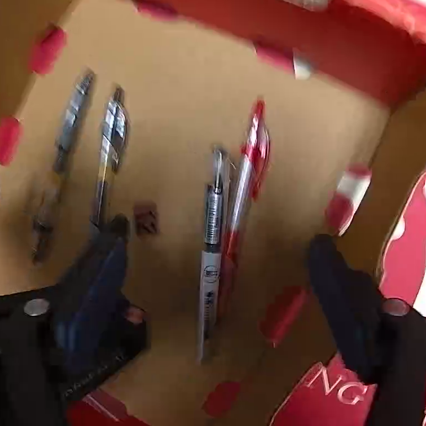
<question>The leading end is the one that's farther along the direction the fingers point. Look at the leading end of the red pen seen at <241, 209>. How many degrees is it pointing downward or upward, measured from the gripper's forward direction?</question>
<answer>up by 71°</answer>
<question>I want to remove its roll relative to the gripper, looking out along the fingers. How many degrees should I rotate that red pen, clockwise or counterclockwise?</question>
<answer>turn it CCW by 13°</answer>
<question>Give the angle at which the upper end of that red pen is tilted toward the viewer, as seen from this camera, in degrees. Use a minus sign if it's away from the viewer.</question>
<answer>5</answer>
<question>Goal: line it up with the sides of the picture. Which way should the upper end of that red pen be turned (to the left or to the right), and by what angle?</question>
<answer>turn it left by 13°</answer>
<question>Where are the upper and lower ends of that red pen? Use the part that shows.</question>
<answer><265, 99> and <215, 317></answer>
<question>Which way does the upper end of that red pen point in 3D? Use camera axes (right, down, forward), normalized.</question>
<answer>(0.22, -0.97, -0.11)</answer>
